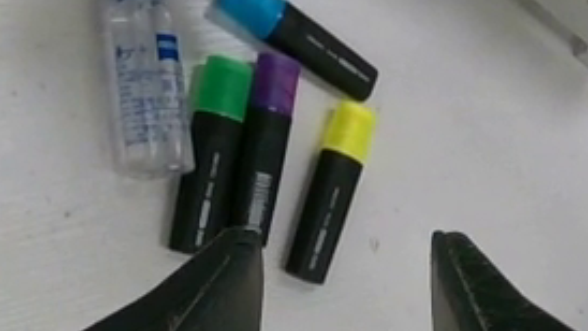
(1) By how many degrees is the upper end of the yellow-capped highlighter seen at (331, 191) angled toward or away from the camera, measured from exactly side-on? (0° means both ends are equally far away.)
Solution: 15 degrees away
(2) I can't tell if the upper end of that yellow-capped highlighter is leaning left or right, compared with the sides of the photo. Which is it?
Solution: right
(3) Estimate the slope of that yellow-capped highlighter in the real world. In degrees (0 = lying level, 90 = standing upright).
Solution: 3 degrees
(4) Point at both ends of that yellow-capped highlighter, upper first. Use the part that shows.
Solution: (358, 104) and (303, 279)
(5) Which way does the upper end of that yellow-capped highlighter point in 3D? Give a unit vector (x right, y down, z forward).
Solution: [0.30, -0.91, 0.27]
